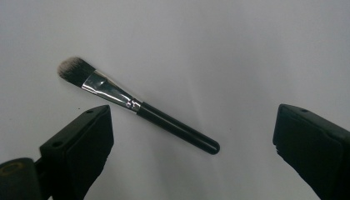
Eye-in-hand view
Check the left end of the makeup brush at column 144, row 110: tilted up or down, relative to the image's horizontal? up
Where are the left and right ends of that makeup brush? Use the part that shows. column 60, row 63 and column 218, row 151
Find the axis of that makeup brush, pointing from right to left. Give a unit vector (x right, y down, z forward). [-0.87, -0.49, -0.07]
